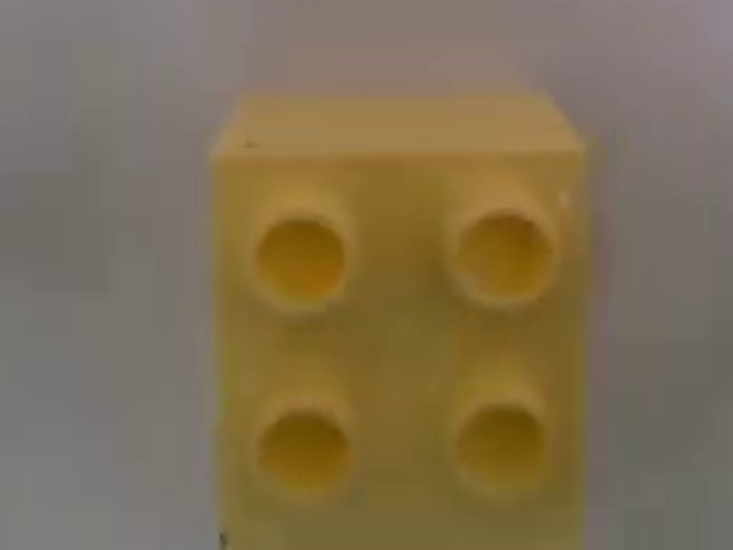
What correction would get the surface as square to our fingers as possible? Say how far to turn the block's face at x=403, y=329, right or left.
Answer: Turn it 1° left.
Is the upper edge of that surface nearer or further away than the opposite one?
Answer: Nearer.
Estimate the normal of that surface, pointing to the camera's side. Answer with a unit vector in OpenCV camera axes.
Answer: x=-0.01, y=0.34, z=-0.94
